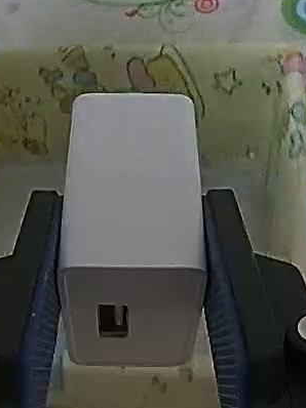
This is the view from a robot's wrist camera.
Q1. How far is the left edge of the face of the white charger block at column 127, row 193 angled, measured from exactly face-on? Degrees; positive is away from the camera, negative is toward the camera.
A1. 3

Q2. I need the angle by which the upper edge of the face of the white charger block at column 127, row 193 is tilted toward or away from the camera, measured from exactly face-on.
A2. 35° away

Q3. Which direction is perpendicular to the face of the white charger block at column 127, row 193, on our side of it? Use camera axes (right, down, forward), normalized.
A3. (-0.02, -0.56, -0.83)

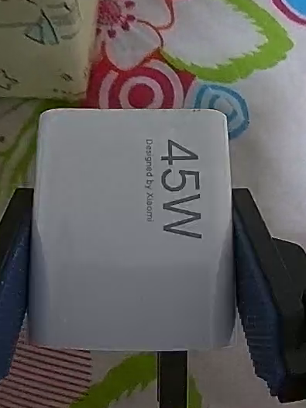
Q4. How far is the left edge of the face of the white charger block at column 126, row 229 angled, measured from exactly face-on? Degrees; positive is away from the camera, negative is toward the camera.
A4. 3

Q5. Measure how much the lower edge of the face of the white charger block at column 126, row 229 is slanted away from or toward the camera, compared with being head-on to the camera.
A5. 8° toward

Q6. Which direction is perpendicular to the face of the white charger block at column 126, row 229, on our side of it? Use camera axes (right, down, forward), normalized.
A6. (-0.01, -0.19, -0.98)

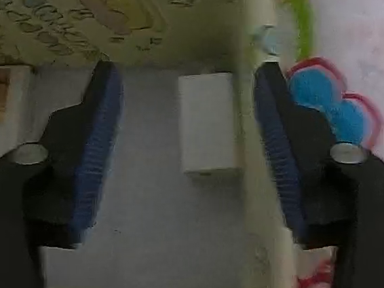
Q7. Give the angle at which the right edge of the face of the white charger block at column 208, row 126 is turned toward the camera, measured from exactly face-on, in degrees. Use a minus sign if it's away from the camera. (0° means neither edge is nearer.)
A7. 7

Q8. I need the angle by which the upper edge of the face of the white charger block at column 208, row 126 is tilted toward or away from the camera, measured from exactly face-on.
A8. 13° away

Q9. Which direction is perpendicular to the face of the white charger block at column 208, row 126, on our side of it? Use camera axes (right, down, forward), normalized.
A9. (-0.15, -0.17, -0.97)

